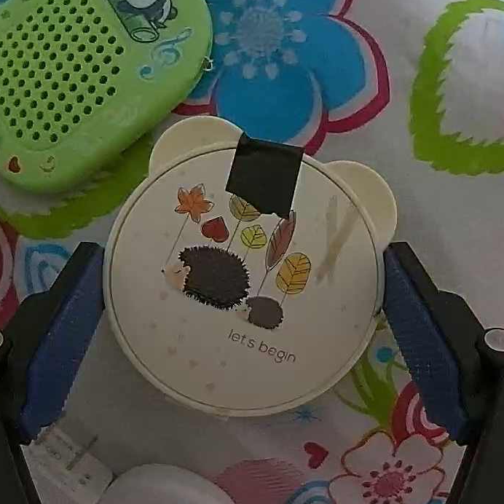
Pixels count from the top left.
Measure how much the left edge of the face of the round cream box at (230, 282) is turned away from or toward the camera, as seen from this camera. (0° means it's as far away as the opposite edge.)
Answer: away from the camera by 3 degrees
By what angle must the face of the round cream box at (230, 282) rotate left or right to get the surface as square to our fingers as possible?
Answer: turn it right by 1 degree
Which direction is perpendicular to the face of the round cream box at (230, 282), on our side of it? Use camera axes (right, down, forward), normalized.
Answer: (0.00, -0.02, -1.00)
